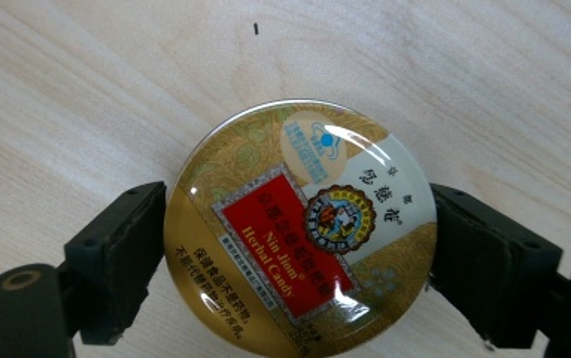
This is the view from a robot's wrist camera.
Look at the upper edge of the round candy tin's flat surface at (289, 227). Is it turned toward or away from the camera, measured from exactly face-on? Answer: toward
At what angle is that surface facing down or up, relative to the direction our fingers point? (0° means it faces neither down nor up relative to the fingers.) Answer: up by 7 degrees
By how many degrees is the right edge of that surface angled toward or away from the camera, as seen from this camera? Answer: away by 5 degrees
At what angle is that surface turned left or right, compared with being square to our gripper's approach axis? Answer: left by 1 degree
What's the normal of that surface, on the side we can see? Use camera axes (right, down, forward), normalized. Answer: [0.07, 0.19, -0.98]
